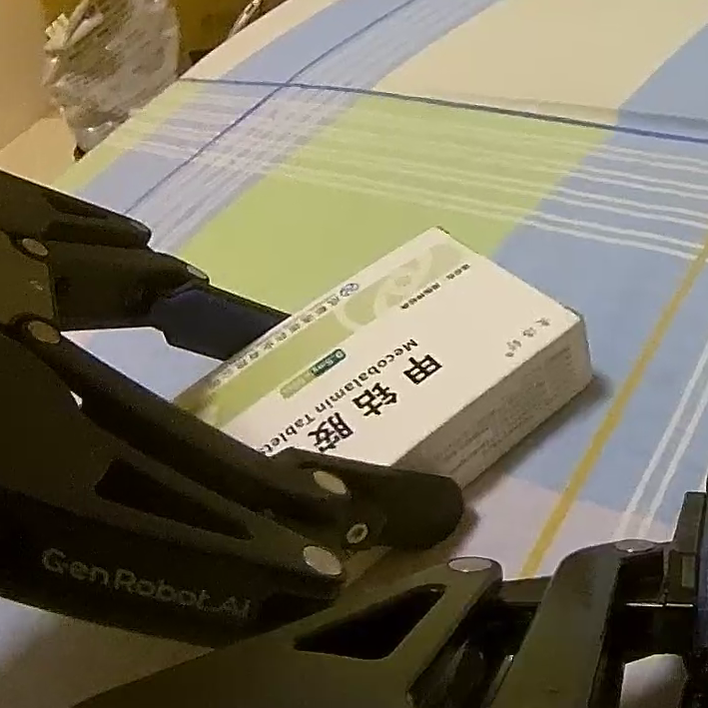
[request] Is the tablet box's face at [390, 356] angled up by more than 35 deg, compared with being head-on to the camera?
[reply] Yes
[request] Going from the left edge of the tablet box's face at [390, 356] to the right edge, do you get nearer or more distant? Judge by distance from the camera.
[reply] Nearer
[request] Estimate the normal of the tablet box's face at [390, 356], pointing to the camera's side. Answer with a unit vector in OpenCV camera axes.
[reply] (-0.32, -0.69, -0.65)
